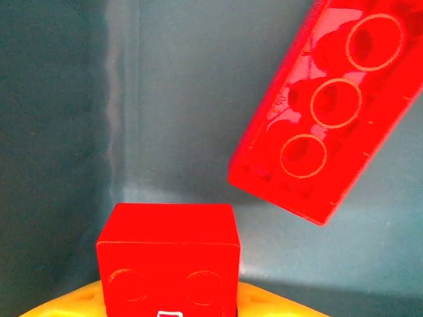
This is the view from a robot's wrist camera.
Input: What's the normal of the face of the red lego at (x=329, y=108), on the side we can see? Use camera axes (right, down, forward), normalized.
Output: x=-0.11, y=0.25, z=-0.96
